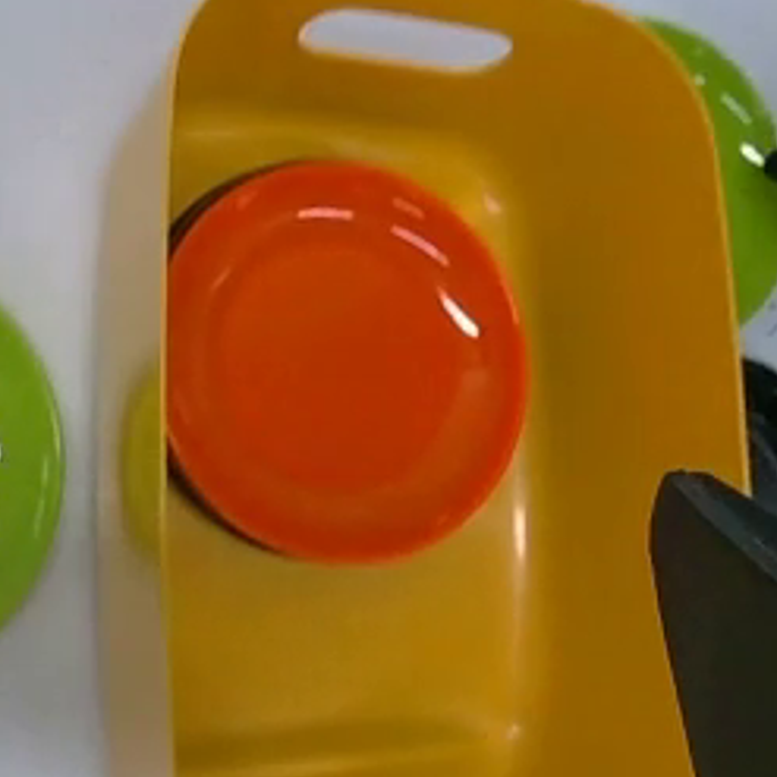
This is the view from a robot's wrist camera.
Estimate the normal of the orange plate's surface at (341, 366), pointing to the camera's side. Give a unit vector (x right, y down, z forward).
x=0.49, y=-0.10, z=-0.86
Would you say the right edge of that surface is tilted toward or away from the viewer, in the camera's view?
Away from the viewer.
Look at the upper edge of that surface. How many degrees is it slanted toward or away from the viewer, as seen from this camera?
Away from the viewer by 7°.
